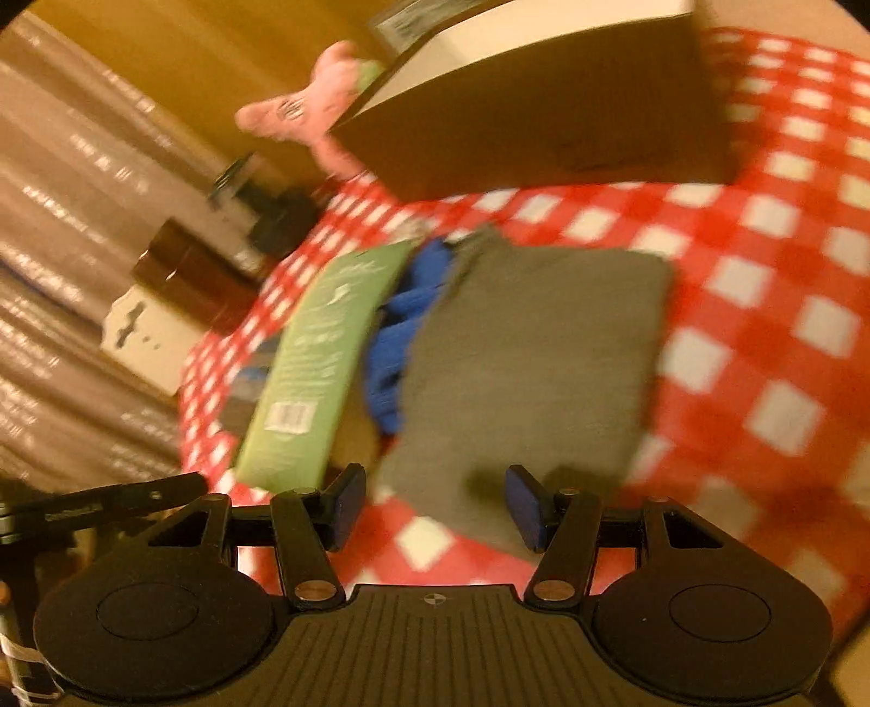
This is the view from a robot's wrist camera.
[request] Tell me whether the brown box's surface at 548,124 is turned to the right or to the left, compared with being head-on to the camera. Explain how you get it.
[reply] Normal (right, down, forward): x=-0.43, y=0.88, z=-0.21
Result: Left
